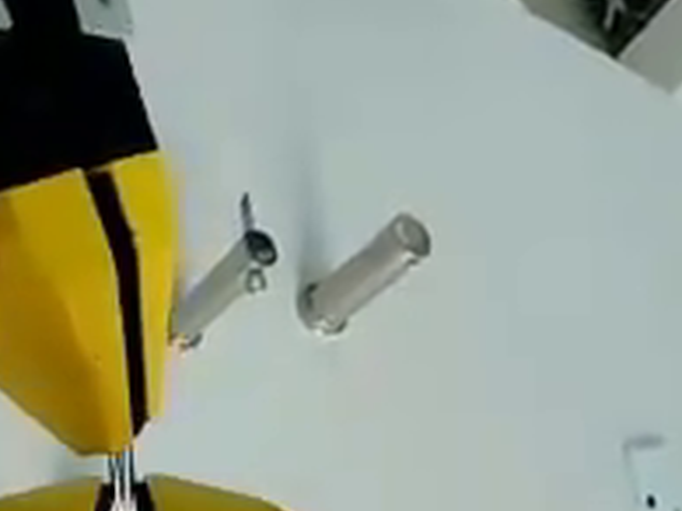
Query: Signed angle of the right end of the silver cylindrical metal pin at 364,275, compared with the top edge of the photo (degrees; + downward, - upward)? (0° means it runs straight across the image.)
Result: -40
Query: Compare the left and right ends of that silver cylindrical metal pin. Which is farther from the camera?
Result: The left end
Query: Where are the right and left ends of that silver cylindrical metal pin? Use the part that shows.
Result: 422,225 and 305,323
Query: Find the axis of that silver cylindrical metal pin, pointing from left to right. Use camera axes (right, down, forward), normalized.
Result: [0.59, -0.52, -0.62]
